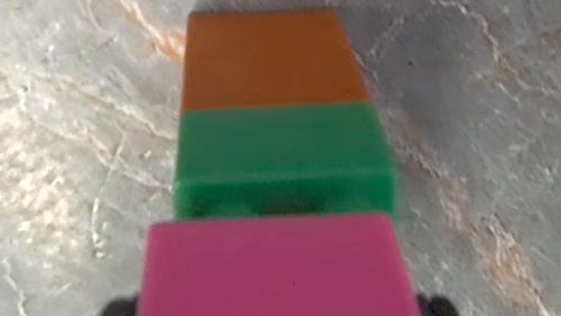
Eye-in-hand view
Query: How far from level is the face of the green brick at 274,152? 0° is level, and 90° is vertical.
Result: 89°.
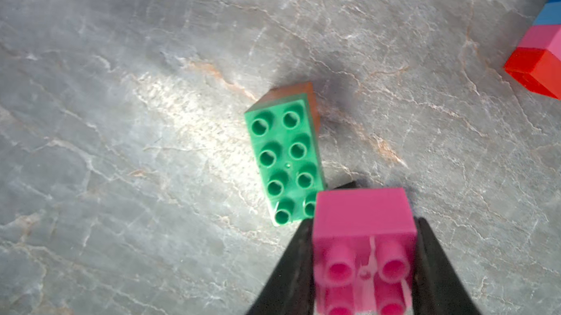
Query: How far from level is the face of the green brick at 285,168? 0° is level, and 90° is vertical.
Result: 2°.
